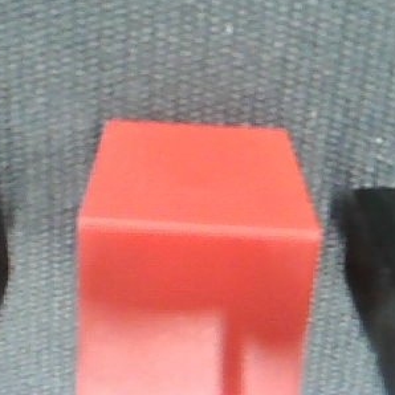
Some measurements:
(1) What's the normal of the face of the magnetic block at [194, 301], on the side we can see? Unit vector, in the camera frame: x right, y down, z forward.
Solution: (0.03, 0.53, -0.85)
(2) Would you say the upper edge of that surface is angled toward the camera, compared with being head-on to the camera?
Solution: yes
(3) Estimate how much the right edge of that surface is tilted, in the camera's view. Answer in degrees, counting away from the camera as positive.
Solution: 1
